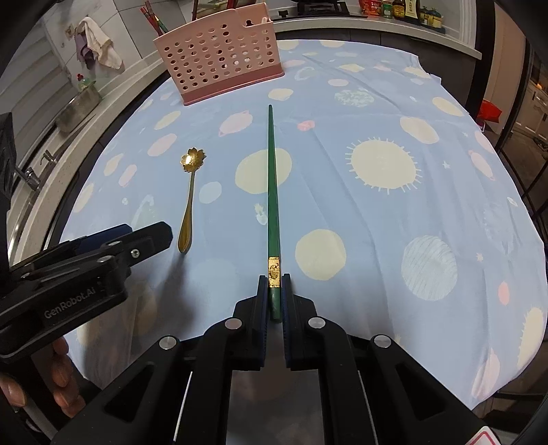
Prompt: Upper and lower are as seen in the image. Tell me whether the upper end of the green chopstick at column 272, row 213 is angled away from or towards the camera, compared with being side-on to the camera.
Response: Away.

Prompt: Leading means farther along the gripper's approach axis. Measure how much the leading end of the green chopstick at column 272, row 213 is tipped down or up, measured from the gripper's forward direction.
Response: 45° up.

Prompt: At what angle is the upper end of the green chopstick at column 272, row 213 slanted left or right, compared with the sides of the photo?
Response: 1° left.

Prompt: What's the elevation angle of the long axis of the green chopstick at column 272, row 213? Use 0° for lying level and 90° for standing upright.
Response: 1°.

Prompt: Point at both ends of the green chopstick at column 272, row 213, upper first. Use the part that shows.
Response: column 270, row 104 and column 275, row 323

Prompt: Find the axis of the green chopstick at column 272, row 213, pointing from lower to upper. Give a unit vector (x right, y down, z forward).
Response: (-0.02, -0.85, 0.53)

